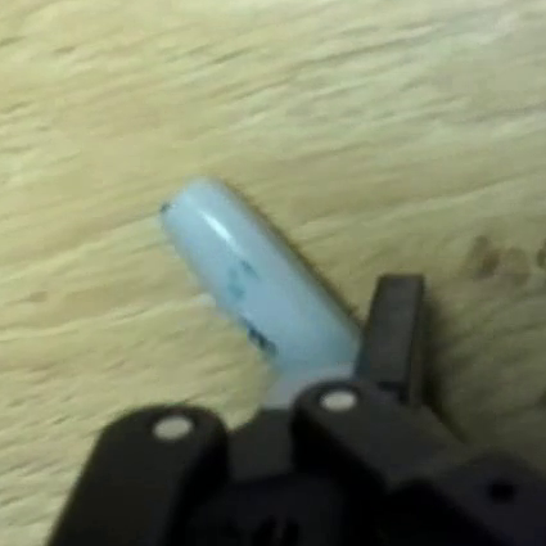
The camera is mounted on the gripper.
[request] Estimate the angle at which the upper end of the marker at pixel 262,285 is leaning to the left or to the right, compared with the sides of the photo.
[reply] To the left by 38°
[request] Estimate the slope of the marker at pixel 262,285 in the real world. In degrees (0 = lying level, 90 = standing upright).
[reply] 9°
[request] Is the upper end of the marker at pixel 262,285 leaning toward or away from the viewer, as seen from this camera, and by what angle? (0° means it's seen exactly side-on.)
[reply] Away from the viewer by 4°
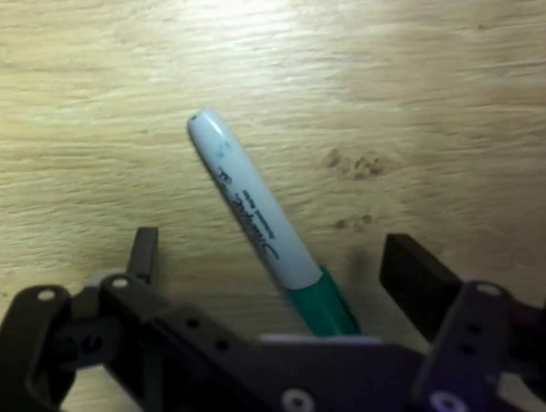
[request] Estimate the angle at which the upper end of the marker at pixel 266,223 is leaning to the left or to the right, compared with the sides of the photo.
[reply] To the left by 33°
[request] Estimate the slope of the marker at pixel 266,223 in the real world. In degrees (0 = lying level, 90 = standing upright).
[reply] 2°
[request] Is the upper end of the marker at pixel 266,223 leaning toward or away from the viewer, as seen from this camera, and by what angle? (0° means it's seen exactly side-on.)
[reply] Toward the viewer by 18°
